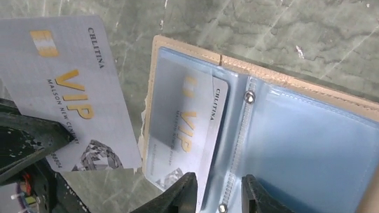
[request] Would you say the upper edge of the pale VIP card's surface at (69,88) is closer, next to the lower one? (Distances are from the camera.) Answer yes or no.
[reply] yes
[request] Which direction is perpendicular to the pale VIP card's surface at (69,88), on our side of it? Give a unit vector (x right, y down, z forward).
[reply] x=-0.06, y=0.48, z=-0.87
